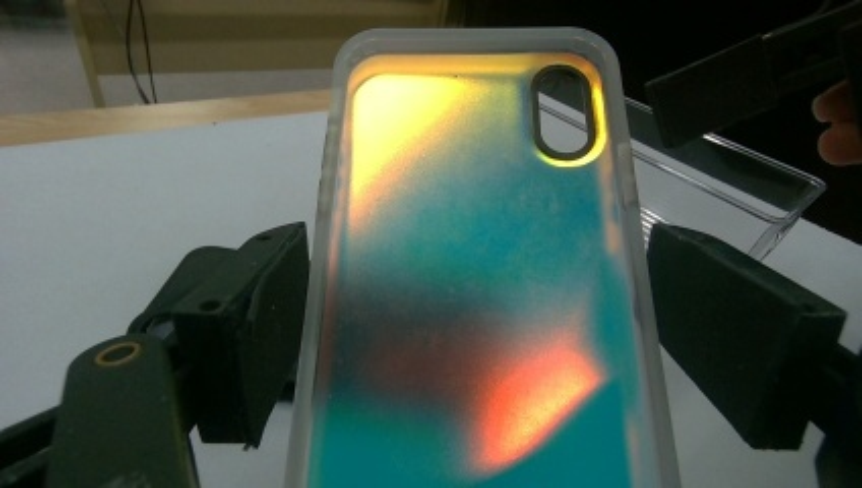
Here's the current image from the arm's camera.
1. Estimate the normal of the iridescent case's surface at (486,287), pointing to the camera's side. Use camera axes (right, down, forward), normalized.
(-0.04, -0.29, -0.96)
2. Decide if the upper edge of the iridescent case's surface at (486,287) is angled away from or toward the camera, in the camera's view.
away
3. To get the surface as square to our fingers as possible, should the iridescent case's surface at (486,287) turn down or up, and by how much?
turn it down by 34 degrees
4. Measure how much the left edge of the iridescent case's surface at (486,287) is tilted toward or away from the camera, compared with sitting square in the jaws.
away by 2 degrees
